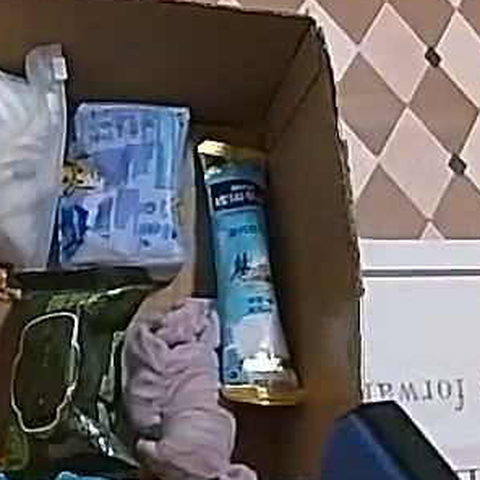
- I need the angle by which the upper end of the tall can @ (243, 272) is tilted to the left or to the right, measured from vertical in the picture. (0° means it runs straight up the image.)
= left by 7°
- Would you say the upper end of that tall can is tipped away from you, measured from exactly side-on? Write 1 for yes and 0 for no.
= 1
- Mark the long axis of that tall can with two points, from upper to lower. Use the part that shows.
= (224, 135) and (257, 410)
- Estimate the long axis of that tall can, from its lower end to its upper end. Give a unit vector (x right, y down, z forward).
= (-0.11, -0.79, 0.60)
